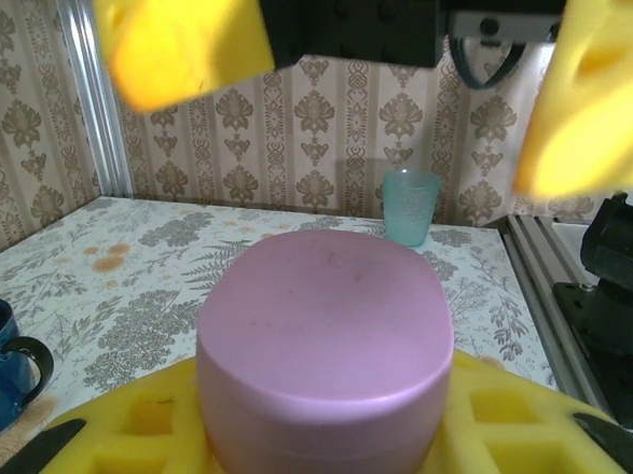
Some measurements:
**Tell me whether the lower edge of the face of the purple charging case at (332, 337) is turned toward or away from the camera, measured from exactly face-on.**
Toward the camera

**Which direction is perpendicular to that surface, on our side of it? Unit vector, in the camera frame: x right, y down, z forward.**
[0.07, -0.91, -0.42]

